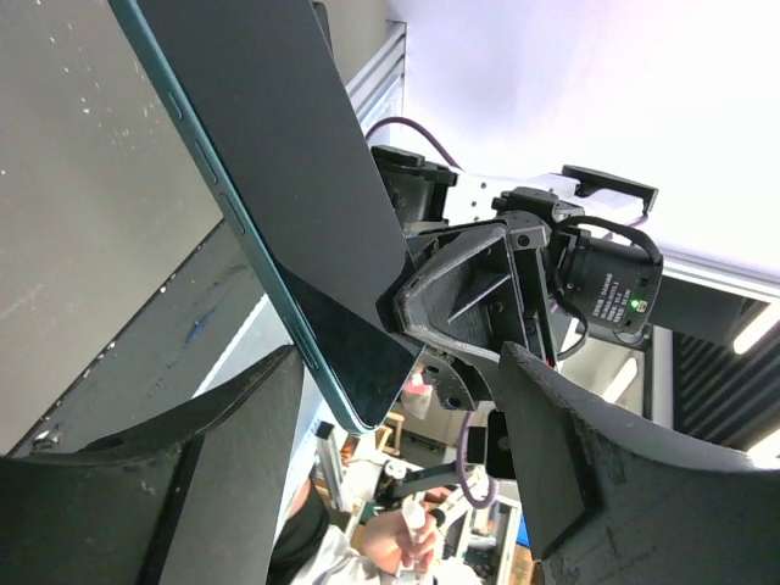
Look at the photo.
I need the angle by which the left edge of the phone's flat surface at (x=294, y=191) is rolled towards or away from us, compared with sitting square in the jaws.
Towards us by 58 degrees.

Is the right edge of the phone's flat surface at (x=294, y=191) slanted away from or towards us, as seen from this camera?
Away from us.

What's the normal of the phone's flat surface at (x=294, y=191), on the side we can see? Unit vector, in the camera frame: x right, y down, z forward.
[0.83, -0.06, -0.55]

